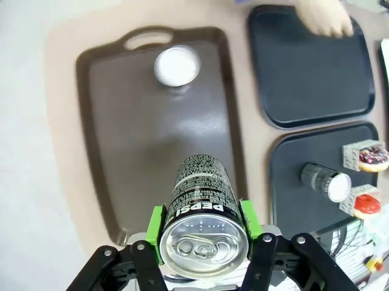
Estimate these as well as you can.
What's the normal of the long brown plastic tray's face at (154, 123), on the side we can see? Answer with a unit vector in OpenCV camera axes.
(0.07, 0.14, -0.99)
